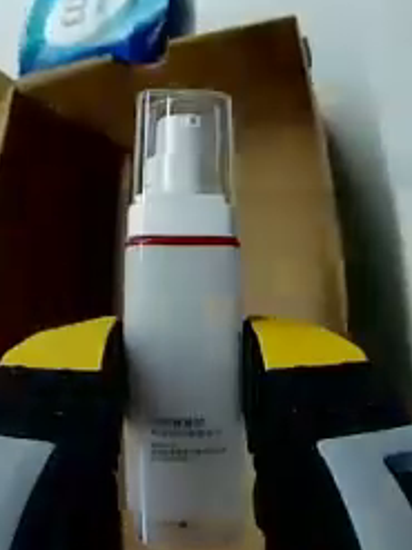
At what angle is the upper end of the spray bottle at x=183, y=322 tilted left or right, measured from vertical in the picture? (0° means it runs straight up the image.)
1° left
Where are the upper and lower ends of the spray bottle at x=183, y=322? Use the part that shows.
x=179, y=91 and x=189, y=546
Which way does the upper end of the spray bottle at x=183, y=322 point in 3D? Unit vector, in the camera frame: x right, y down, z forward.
x=-0.04, y=-0.98, z=0.17
